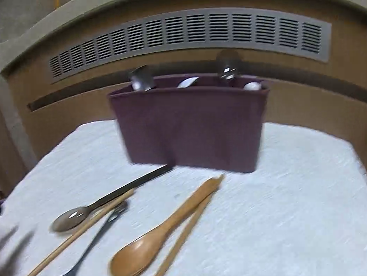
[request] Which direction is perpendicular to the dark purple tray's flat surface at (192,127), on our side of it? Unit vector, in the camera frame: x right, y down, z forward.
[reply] (-0.31, 0.46, -0.83)
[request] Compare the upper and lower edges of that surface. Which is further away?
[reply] lower
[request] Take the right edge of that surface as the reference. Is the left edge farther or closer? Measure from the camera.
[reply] farther
